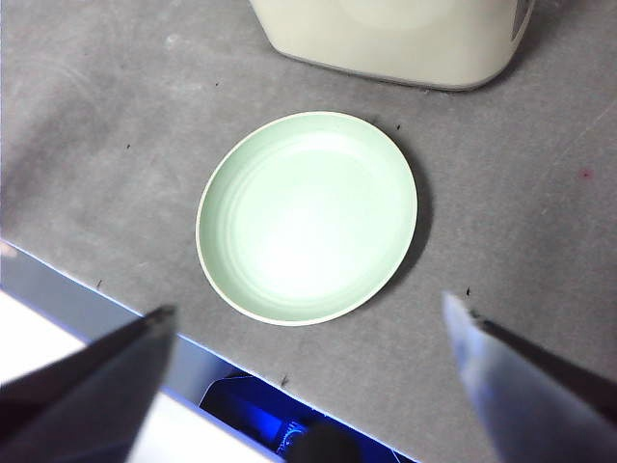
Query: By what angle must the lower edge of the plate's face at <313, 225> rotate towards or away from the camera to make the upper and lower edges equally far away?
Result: turn it 21° away from the camera
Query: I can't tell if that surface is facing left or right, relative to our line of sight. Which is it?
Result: left
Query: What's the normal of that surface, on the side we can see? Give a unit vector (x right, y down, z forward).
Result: [-0.25, -0.33, -0.91]
